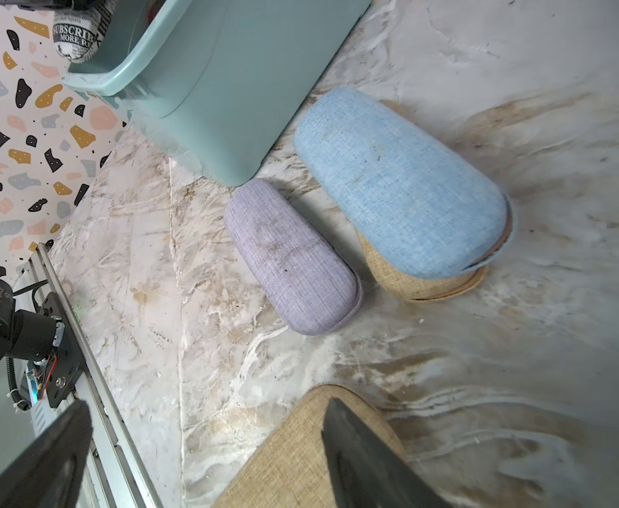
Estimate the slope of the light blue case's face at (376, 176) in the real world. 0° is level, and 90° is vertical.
16 degrees

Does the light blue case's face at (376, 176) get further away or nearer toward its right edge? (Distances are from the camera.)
nearer

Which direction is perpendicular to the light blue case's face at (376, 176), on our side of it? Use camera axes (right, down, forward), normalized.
[-0.53, -0.25, -0.81]

